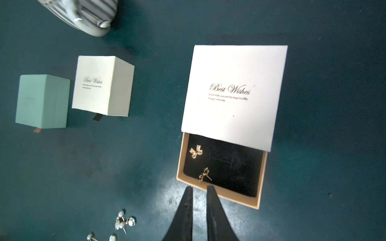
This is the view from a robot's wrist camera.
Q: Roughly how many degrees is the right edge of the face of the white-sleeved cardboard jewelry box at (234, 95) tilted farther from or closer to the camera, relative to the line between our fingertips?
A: 19° closer to the camera.
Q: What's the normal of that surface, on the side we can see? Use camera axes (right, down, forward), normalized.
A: [-0.33, -0.05, -0.94]
